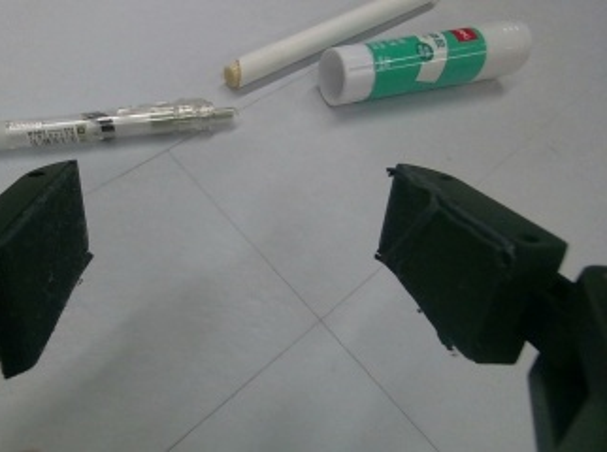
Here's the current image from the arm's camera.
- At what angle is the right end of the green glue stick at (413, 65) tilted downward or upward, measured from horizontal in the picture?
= upward by 11°
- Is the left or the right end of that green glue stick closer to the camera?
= the left end
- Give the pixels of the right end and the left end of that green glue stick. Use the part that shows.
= (530, 43) and (319, 83)
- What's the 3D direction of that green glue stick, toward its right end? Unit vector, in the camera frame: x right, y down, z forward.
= (0.91, -0.23, 0.36)
